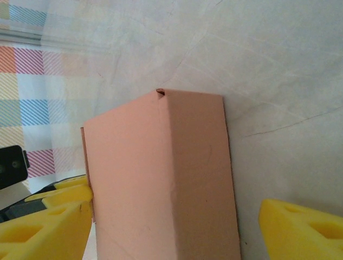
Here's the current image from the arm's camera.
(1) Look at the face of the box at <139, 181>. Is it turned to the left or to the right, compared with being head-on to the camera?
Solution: Left
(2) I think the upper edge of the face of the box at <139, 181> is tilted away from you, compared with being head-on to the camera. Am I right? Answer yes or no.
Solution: No
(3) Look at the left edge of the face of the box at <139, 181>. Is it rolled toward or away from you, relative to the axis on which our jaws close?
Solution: Away
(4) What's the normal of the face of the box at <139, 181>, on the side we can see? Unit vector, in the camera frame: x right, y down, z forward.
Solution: (-0.81, 0.07, -0.58)
